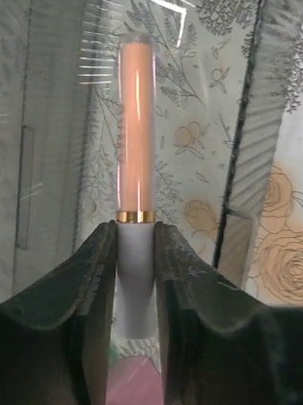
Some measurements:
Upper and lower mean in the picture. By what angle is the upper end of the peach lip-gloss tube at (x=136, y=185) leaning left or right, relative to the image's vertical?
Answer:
1 degree right.
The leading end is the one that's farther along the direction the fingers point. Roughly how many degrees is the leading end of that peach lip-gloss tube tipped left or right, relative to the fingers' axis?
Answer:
0 degrees.
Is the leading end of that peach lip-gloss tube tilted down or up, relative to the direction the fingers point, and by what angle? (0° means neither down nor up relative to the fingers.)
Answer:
34 degrees up.
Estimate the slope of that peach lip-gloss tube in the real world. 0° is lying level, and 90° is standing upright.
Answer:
15 degrees.
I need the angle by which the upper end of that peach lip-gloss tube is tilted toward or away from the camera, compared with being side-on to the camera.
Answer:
6 degrees away.
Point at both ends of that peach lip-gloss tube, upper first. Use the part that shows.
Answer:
(x=138, y=33) and (x=135, y=338)
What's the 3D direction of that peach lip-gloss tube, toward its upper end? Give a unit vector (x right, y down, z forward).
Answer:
x=0.01, y=-1.00, z=0.05
